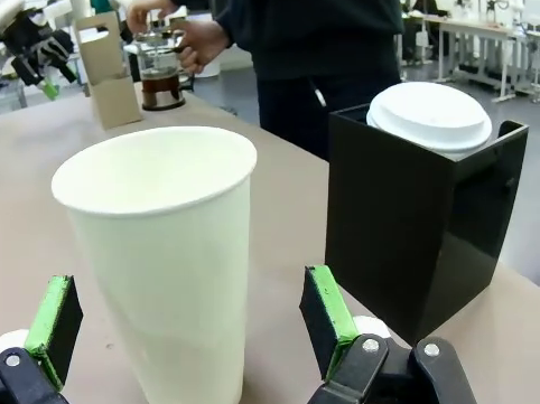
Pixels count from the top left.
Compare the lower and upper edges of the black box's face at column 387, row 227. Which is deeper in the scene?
The lower edge
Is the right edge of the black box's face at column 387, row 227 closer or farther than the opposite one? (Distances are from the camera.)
Closer
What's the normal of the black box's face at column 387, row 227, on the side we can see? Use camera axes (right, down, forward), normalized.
[-0.84, 0.29, -0.46]
